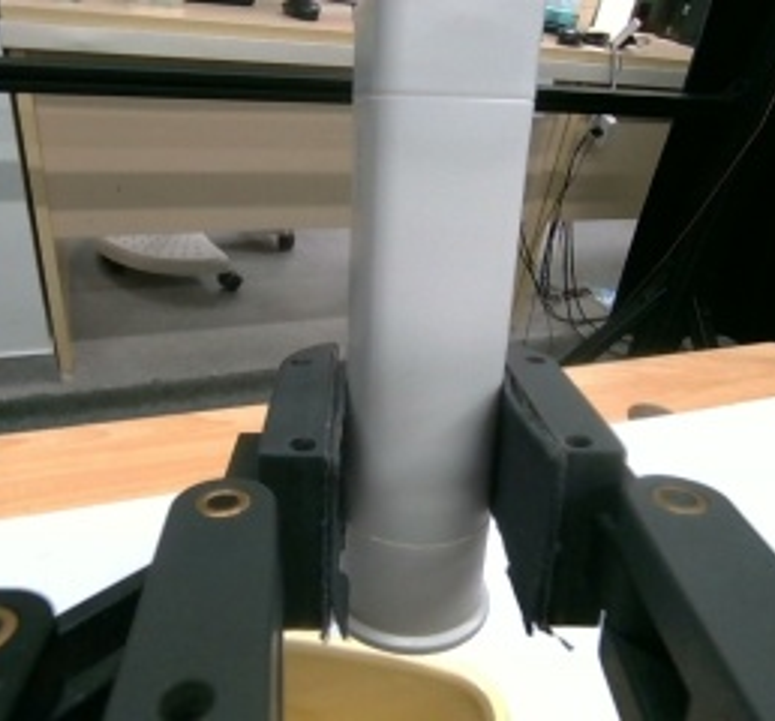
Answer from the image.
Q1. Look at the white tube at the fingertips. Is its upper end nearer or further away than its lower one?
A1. Nearer.

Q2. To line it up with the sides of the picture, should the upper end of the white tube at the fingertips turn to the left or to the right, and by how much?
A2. Turn it left by 4°.

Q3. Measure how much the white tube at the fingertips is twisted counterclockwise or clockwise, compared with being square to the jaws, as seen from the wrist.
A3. CW by 2°.

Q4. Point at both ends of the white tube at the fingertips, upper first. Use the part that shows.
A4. (453, 0) and (404, 651)

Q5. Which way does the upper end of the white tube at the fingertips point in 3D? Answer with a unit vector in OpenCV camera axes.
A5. x=0.06, y=-0.96, z=-0.28

